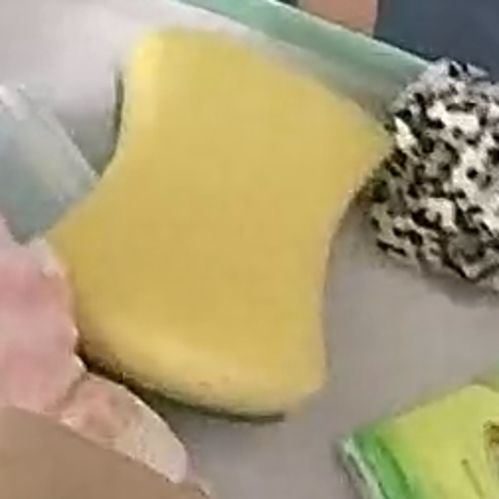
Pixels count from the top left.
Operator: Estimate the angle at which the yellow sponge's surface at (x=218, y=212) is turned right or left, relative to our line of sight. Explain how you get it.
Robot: Normal (right, down, forward): (0.30, -0.47, -0.83)
Result: 19 deg right.
